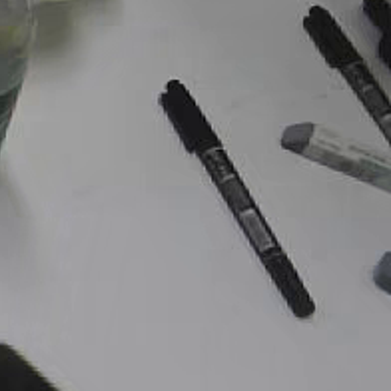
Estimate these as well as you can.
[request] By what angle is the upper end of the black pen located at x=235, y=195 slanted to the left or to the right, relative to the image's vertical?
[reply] 32° left
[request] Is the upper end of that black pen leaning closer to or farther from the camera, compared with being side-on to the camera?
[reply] Farther
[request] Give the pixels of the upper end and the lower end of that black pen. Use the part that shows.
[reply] x=166, y=83 and x=308, y=314
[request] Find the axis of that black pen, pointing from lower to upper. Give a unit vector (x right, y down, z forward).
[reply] [-0.40, -0.77, 0.51]
